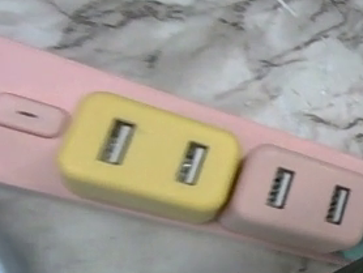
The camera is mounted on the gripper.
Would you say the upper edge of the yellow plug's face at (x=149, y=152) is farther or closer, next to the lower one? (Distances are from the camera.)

Farther.

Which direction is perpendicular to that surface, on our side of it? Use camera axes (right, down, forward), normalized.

x=0.04, y=-0.17, z=-0.98

